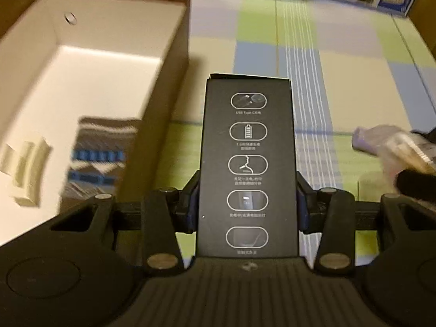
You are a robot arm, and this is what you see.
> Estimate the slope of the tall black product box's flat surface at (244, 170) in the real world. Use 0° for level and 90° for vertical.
7°.
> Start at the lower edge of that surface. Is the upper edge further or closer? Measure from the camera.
Further.
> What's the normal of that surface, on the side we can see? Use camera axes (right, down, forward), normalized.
x=-0.03, y=-0.37, z=-0.93
